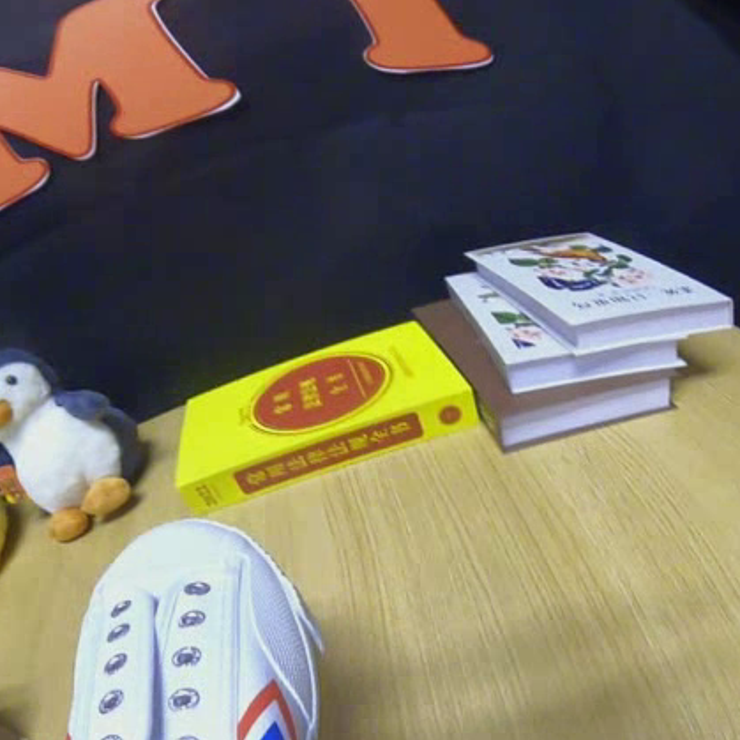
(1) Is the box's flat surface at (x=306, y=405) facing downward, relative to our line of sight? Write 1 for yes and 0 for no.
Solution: 0
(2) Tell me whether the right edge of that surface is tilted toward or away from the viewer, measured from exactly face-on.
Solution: Toward.
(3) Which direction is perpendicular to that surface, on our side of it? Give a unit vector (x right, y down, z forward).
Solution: x=-0.29, y=-0.84, z=-0.46
